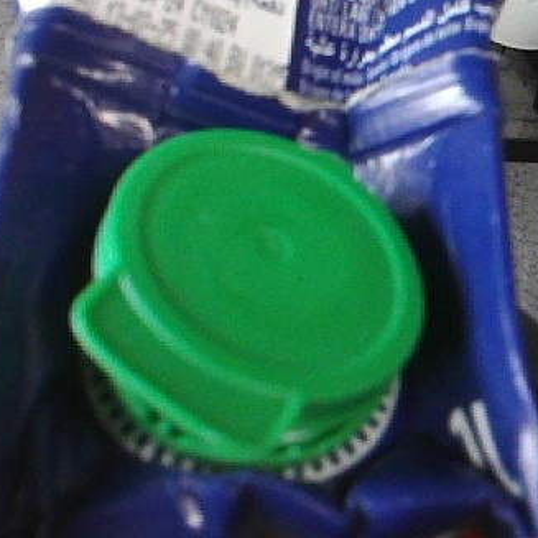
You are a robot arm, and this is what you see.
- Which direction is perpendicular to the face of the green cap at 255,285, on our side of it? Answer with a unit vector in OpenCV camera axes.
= [0.21, -0.50, -0.84]
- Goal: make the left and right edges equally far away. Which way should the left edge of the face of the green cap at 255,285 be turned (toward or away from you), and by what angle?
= turn it 13 degrees away from me
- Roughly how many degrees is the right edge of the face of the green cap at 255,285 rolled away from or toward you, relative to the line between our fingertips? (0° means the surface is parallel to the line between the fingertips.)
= 10 degrees away from me
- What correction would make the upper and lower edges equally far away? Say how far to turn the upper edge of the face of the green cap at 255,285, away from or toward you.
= turn it 30 degrees toward me
